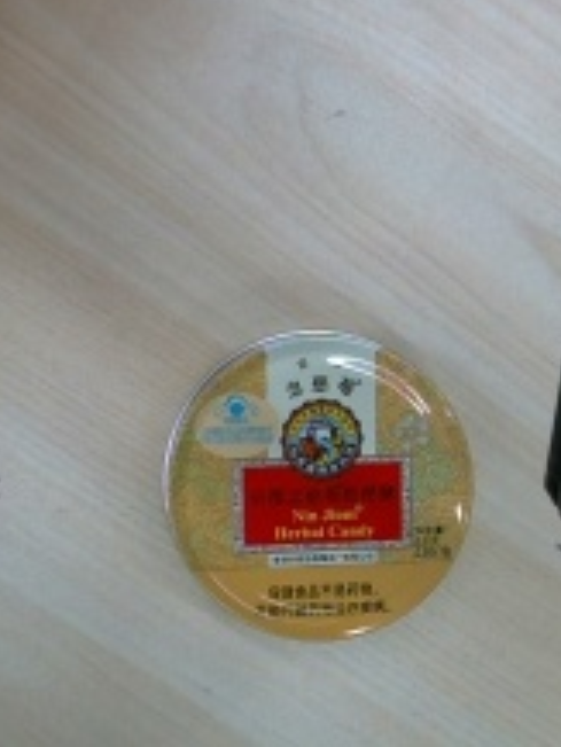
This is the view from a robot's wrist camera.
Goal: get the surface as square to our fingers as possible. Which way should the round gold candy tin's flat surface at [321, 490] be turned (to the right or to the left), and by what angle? turn it left by 2 deg
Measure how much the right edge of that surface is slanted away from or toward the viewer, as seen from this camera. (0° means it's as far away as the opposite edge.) away by 12 deg
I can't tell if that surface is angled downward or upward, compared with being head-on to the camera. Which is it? down
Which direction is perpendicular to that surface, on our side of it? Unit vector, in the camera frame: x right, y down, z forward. (0.15, 0.08, -0.99)
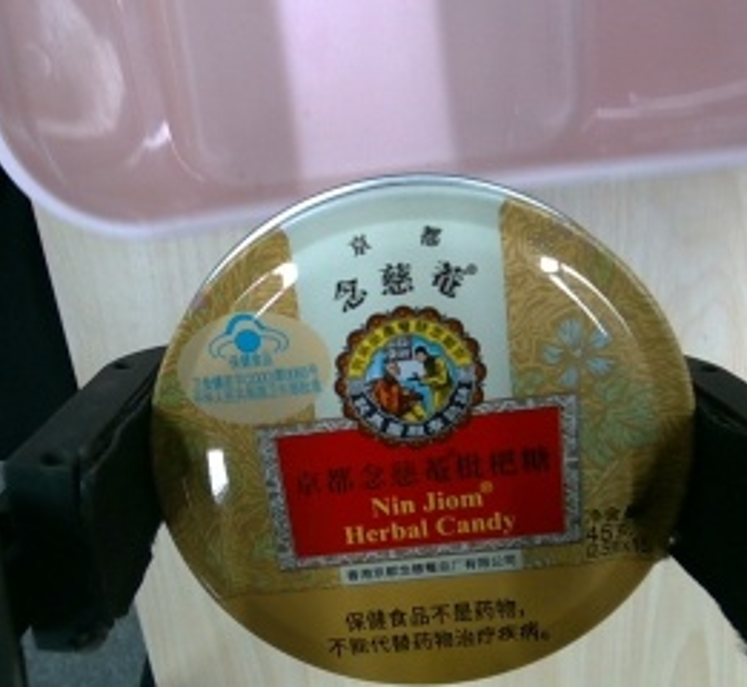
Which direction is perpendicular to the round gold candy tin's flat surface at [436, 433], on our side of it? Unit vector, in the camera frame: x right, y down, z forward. (0.03, 0.24, -0.97)
